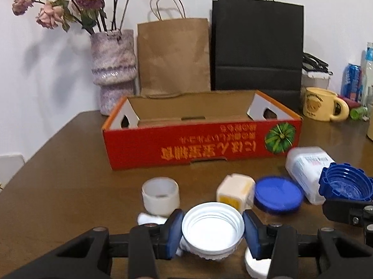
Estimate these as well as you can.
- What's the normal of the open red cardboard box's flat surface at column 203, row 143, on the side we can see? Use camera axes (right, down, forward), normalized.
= x=0.09, y=0.44, z=-0.89
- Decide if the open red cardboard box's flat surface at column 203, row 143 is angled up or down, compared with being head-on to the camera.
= down
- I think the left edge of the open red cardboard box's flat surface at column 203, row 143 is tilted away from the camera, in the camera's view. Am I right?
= nope
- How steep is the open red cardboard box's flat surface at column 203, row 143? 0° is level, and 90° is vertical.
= 88°
